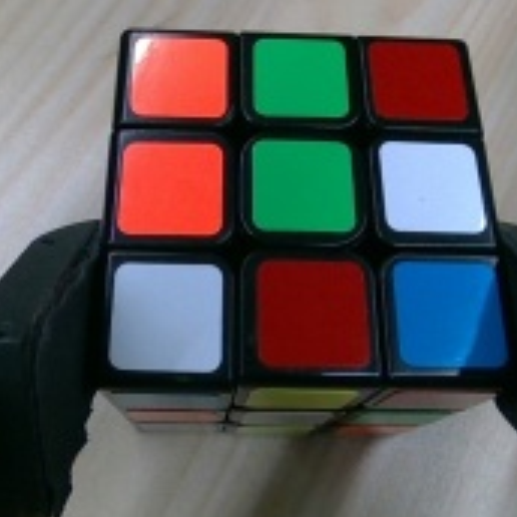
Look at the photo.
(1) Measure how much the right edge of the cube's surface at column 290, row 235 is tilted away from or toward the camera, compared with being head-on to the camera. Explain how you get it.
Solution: Normal (right, down, forward): (0.05, -0.34, -0.94)
Result: 6° away from the camera
